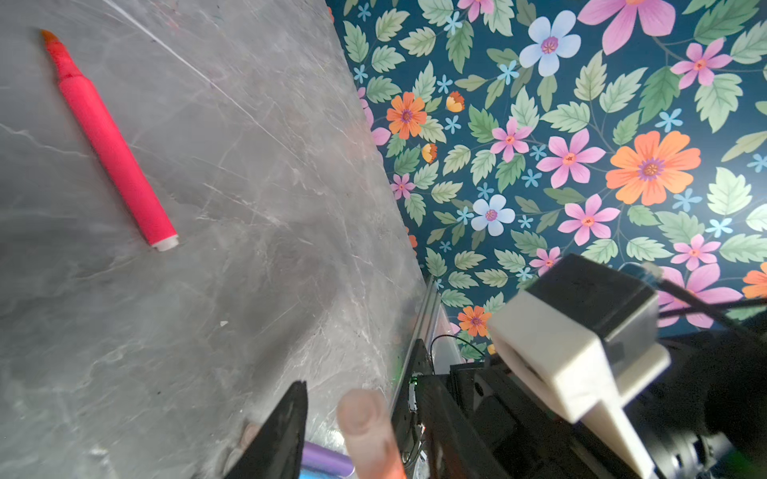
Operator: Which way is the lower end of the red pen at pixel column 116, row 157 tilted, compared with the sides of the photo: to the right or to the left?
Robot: Right
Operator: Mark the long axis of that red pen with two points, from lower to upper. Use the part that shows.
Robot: column 169, row 249 and column 42, row 30
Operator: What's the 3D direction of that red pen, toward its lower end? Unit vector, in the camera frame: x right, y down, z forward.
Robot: x=0.37, y=0.90, z=0.24
